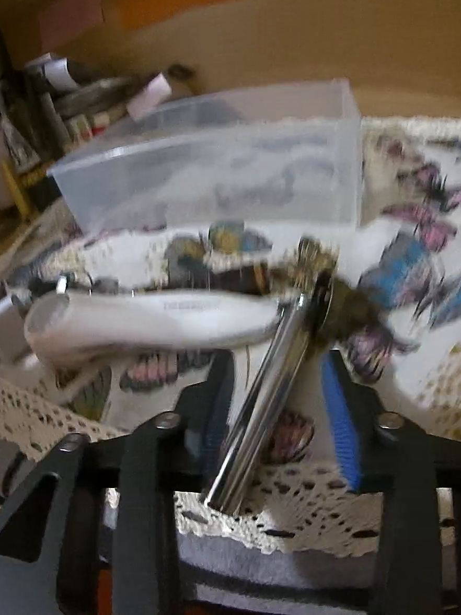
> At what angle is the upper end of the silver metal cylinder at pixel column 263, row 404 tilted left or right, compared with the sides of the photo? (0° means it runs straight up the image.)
Right by 23°.
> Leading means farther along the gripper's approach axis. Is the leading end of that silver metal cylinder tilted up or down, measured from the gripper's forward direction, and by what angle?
Up by 28°.
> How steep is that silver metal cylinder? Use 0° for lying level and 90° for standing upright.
4°.
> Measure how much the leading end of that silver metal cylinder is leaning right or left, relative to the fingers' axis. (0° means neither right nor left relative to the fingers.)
Right by 22°.
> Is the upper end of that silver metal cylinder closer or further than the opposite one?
Further.
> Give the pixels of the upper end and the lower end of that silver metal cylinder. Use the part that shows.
column 307, row 295 and column 215, row 510
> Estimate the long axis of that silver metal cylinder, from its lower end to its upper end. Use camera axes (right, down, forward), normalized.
(0.42, -0.69, 0.58)
